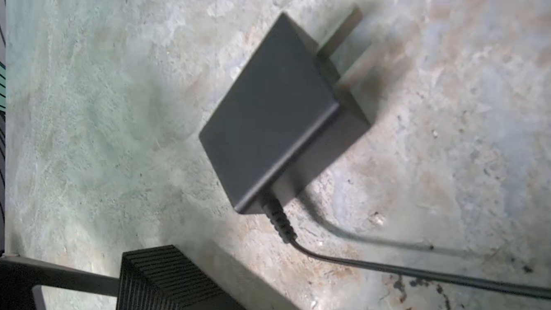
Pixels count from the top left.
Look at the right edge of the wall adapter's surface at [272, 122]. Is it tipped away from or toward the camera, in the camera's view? toward the camera
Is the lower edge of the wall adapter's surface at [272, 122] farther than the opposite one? no
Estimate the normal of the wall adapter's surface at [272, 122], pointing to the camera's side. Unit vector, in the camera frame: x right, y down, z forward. [-0.61, -0.13, -0.79]
